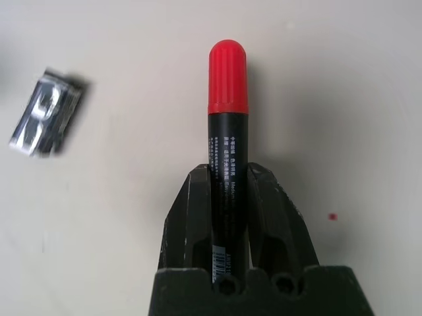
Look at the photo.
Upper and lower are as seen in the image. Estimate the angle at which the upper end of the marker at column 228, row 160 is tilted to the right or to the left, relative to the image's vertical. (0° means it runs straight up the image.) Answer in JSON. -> {"direction": "left", "degrees": 1}
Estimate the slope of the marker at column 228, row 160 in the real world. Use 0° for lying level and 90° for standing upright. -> 4 deg
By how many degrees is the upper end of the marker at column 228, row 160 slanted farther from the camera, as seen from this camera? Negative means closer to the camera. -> 3
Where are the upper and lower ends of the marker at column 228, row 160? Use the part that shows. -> column 226, row 39 and column 230, row 282
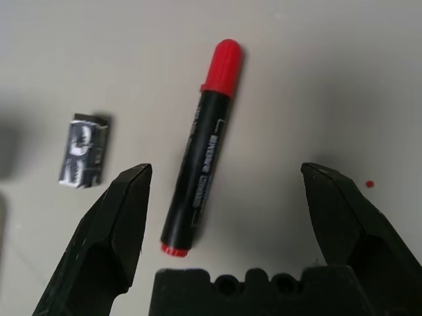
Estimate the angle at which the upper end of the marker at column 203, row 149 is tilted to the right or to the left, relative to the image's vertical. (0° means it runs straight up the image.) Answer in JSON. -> {"direction": "right", "degrees": 15}
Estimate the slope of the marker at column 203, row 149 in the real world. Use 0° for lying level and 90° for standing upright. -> 0 deg
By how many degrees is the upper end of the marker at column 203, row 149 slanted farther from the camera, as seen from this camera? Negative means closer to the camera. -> 2
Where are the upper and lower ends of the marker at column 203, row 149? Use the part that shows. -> column 232, row 39 and column 174, row 256
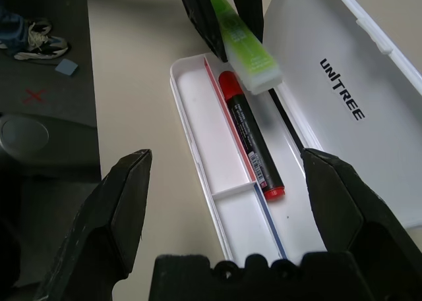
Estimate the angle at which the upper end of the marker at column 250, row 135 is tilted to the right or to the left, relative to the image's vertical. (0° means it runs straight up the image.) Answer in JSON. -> {"direction": "left", "degrees": 22}
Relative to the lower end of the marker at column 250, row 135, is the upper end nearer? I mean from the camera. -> No
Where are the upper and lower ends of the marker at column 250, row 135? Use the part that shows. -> column 224, row 71 and column 276, row 199
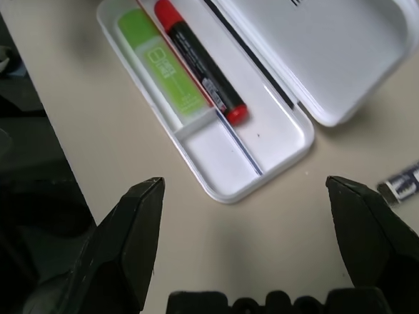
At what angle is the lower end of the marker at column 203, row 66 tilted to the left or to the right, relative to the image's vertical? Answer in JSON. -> {"direction": "right", "degrees": 37}
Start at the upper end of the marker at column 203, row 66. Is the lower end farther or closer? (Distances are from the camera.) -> Closer
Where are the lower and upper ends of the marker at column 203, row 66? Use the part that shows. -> column 244, row 120 and column 156, row 3
